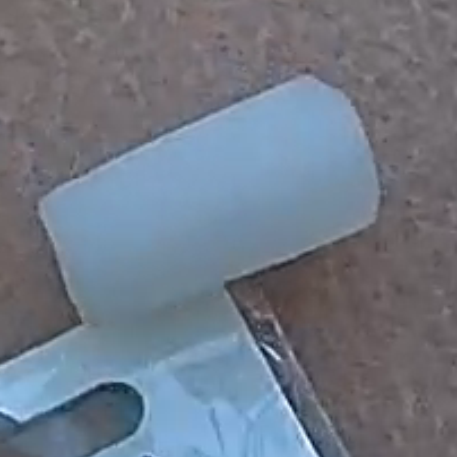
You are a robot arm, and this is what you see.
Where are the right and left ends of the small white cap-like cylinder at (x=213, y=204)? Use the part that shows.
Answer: (x=366, y=134) and (x=60, y=274)
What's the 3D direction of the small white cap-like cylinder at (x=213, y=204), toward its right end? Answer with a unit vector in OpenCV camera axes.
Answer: [0.91, -0.41, 0.02]
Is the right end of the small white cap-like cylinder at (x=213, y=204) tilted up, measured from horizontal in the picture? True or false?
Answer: True
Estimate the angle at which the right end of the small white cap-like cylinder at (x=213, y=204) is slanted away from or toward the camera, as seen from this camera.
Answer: 1 deg away from the camera
